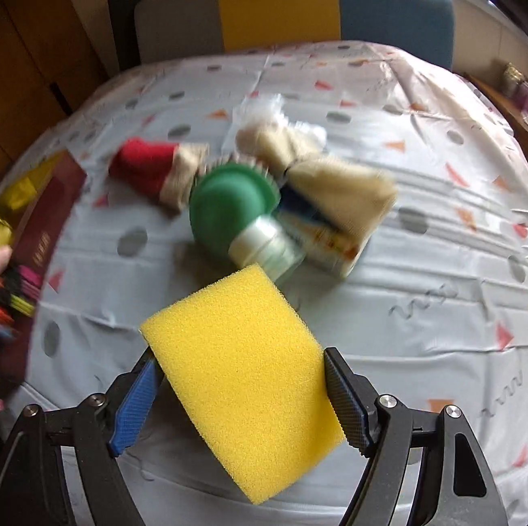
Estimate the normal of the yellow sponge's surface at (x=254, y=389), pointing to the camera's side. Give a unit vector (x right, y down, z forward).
x=0.20, y=-0.47, z=-0.86

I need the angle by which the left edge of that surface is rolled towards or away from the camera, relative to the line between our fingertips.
7° towards

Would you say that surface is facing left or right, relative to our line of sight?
right

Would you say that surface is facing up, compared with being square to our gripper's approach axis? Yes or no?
yes

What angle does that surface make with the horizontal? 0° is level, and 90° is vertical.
15°

